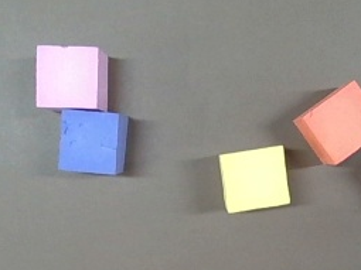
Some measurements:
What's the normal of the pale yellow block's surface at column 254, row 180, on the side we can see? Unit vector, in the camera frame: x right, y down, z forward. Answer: [-0.05, -0.03, -1.00]
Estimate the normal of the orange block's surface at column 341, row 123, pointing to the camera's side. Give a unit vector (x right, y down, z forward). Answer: [-0.05, -0.02, -1.00]
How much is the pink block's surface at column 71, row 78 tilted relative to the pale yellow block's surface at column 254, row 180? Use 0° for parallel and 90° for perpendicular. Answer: 0°.
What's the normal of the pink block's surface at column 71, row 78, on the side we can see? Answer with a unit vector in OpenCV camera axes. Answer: [-0.04, -0.03, -1.00]
